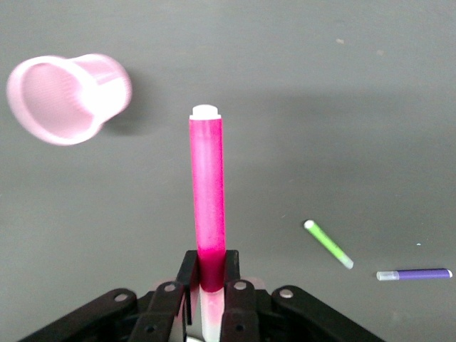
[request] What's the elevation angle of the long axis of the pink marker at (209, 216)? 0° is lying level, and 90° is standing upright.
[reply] 8 deg
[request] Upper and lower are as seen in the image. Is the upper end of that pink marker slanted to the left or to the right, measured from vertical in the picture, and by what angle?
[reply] 3 deg to the left
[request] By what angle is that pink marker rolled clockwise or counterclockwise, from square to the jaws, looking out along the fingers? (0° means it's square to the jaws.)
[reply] 0 deg
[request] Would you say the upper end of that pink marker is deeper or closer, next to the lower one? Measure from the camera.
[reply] closer
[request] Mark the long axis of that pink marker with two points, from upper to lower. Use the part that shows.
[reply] (204, 105) and (215, 341)
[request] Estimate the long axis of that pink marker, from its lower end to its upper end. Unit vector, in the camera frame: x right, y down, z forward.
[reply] [-0.02, -0.95, -0.31]
